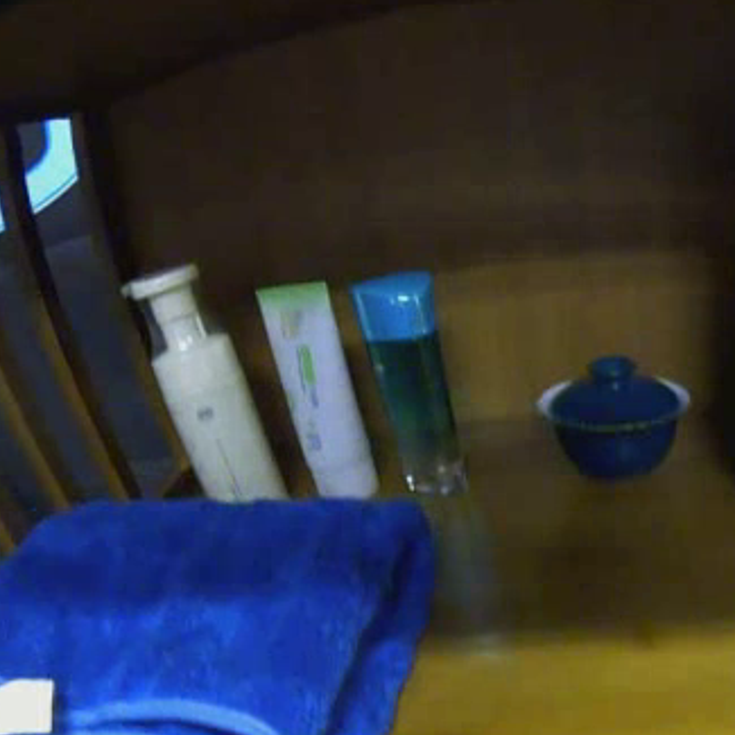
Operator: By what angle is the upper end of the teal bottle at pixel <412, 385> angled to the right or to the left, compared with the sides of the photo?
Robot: Left by 13°.
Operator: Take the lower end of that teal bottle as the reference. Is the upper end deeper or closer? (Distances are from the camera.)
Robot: Closer.
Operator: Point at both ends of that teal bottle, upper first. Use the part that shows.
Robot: <387, 275> and <441, 498>
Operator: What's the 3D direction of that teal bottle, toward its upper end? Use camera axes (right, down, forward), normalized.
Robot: (-0.24, -0.90, -0.37)
